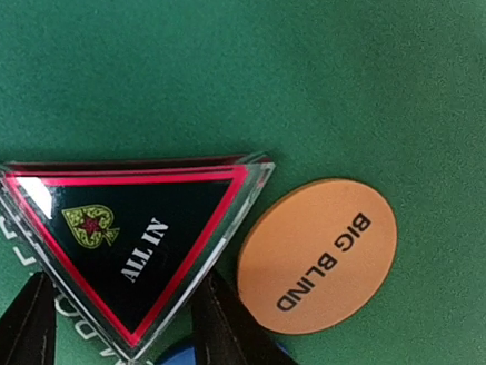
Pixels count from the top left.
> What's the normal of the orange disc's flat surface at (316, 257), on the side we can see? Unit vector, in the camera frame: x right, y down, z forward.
x=0.21, y=0.30, z=-0.93
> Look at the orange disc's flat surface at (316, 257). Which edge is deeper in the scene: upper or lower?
lower
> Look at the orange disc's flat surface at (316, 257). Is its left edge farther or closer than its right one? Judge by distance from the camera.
closer
